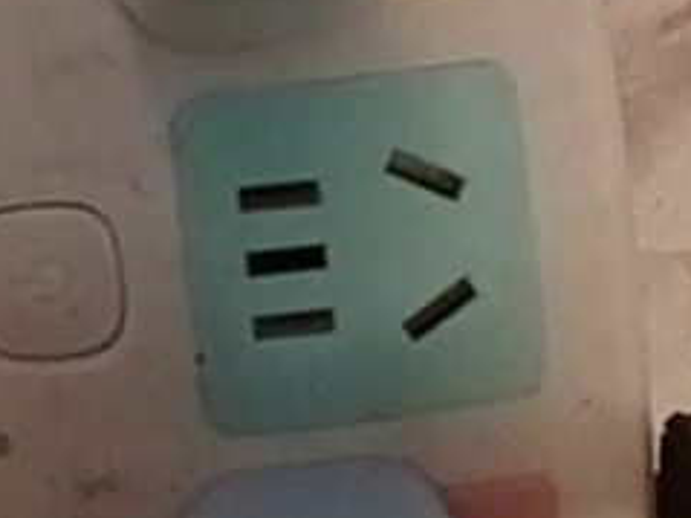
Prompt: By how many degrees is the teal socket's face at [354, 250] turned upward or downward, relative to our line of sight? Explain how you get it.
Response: Normal (right, down, forward): [0.07, 0.09, -0.99]
Result: 5 degrees downward

